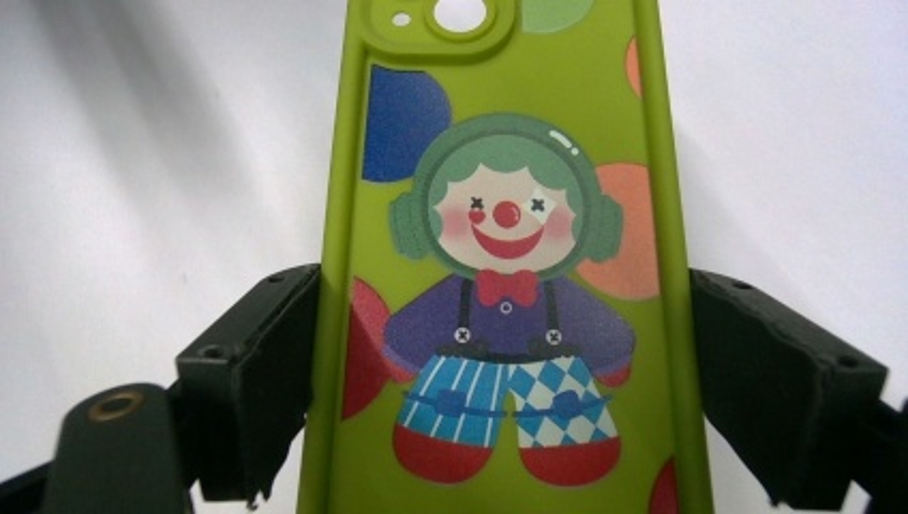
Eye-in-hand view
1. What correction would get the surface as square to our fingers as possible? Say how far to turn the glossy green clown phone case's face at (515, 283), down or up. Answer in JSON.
{"turn": "down", "degrees": 34}
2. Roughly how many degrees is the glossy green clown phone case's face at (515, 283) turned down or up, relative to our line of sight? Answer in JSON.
{"direction": "up", "degrees": 12}
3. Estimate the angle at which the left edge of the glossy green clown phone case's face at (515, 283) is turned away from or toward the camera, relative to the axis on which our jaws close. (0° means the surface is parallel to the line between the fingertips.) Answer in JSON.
{"direction": "away", "degrees": 1}
